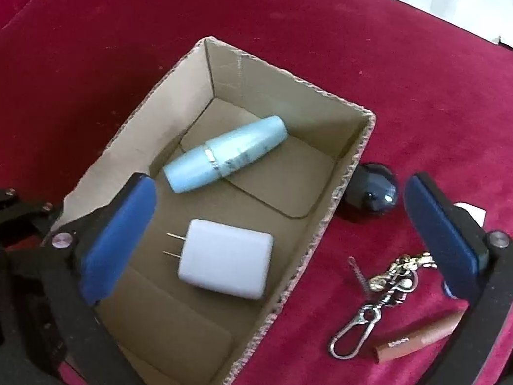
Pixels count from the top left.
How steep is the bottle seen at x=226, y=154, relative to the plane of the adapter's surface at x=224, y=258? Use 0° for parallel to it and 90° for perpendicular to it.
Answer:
3°
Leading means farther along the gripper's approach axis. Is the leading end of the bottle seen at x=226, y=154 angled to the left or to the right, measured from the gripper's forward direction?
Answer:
right
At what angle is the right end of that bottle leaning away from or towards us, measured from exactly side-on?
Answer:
away by 8°
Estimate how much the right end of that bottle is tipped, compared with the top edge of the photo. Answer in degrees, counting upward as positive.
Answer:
27
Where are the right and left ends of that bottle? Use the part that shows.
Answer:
x=284, y=124 and x=168, y=184
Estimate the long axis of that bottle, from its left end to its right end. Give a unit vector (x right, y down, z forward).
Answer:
x=0.86, y=-0.49, z=0.16
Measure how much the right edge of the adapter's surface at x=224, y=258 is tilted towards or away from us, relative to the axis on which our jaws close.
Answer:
away by 2°
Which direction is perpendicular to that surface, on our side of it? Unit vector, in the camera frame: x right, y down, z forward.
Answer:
x=-0.04, y=-0.27, z=-0.96
